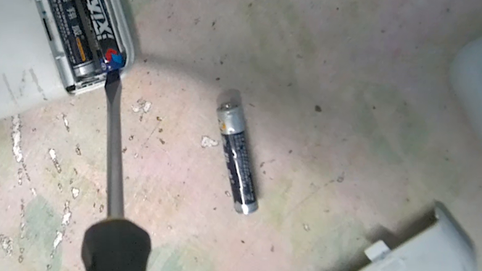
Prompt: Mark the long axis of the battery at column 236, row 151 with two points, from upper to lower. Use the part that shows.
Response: column 226, row 91 and column 246, row 214

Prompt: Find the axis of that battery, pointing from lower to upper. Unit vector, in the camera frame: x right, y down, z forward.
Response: x=-0.14, y=-0.96, z=-0.25

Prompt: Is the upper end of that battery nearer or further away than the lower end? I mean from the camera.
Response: Nearer

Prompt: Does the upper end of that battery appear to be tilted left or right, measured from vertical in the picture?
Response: Left

